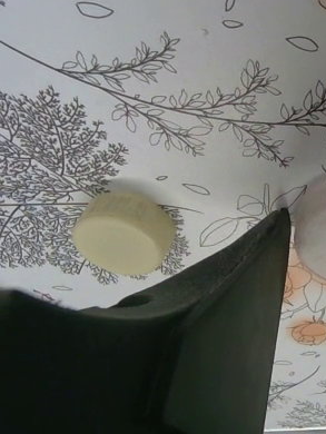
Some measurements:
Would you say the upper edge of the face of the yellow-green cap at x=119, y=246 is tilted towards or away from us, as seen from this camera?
towards
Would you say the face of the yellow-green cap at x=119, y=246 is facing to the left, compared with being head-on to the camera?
yes
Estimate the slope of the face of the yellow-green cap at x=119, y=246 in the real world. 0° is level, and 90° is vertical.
4 deg
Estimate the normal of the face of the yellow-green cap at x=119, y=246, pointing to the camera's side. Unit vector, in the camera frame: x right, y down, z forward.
[-0.34, 0.65, -0.68]
